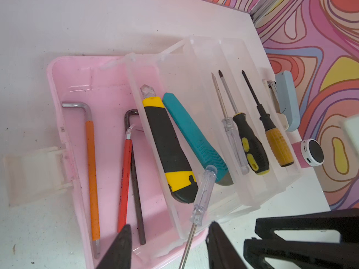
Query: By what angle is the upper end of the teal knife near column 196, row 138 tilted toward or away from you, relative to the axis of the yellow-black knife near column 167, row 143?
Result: 11° toward.
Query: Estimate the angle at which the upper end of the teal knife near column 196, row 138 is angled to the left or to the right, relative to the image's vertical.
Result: 37° left.
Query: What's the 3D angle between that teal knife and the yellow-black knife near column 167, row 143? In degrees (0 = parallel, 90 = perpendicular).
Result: 18°.
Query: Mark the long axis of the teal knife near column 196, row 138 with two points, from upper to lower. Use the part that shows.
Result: column 163, row 95 and column 231, row 184
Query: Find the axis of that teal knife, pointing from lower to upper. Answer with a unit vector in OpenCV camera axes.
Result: x=-0.63, y=-0.78, z=0.03
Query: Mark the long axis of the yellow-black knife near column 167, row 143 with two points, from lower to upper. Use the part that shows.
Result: column 190, row 203 and column 145, row 84
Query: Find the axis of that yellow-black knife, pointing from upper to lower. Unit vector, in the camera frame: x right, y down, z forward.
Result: x=0.38, y=0.90, z=-0.20
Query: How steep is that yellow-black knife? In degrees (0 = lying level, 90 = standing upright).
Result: 2°.
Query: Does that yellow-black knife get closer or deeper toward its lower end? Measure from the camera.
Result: Closer.
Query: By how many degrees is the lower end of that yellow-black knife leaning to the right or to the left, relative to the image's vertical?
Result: 21° right.
